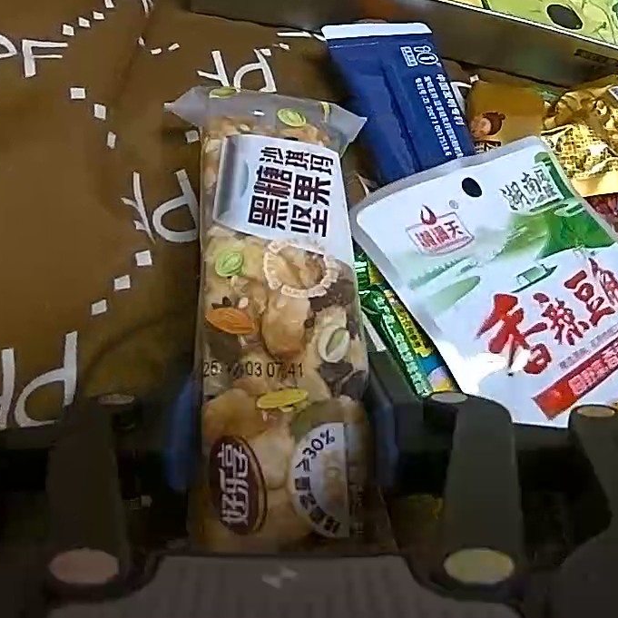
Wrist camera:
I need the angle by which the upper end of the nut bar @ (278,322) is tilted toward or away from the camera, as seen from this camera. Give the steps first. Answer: Ends: upper (272,88); lower (284,554)
Axis, lower to upper (right, down, forward): (-0.05, -0.88, 0.47)
Result: away by 31 degrees
